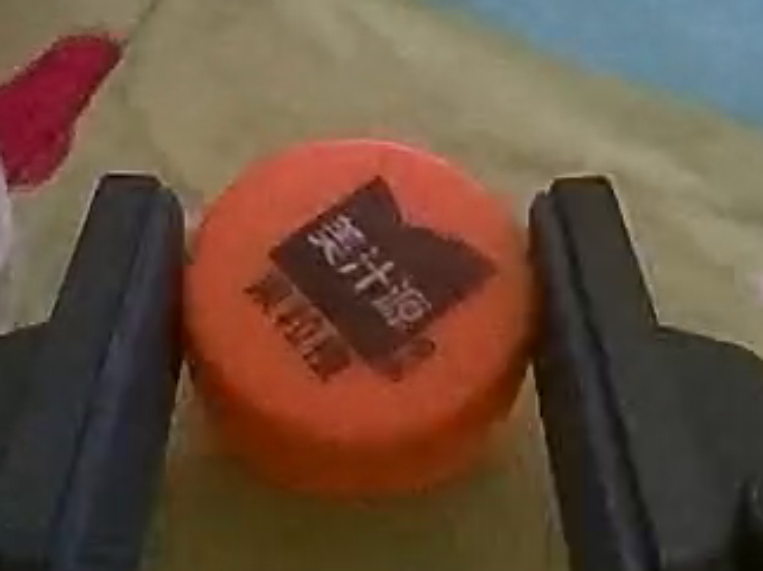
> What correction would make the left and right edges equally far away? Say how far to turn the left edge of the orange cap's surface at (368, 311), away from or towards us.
Turn it 1 degree away from us.
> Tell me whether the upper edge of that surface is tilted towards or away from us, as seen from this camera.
Away from us.
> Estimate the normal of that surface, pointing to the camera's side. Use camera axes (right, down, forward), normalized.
(0.03, -0.46, -0.89)
